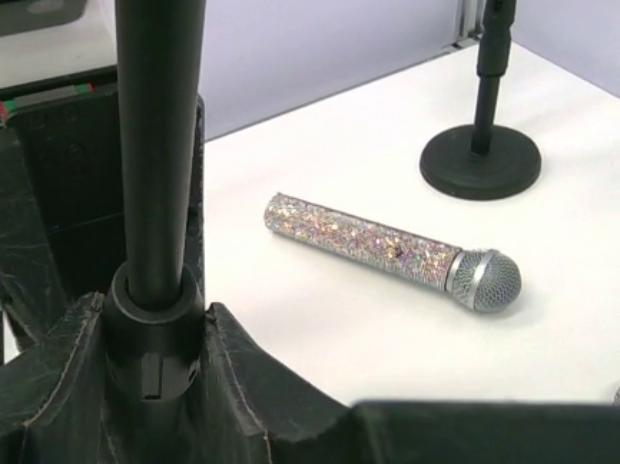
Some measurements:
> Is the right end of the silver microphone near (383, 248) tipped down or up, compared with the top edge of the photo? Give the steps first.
Ends: right (519, 292); left (265, 210)
Result: down
